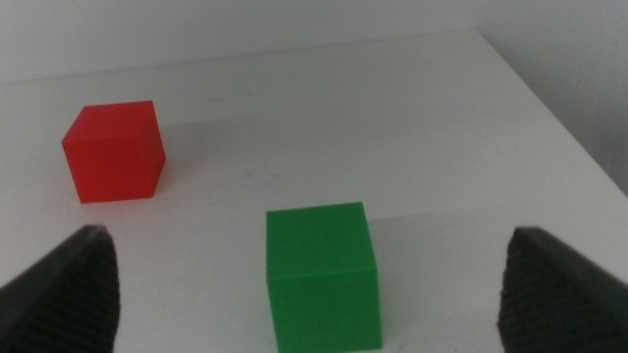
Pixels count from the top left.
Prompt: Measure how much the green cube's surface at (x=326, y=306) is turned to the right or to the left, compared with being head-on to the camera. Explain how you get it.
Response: Normal (right, down, forward): x=0.09, y=0.55, z=-0.83
Result: 8 degrees right

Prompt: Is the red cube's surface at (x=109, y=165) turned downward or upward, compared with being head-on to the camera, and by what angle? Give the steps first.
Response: Normal (right, down, forward): x=0.06, y=0.55, z=-0.84
Result: 33 degrees down

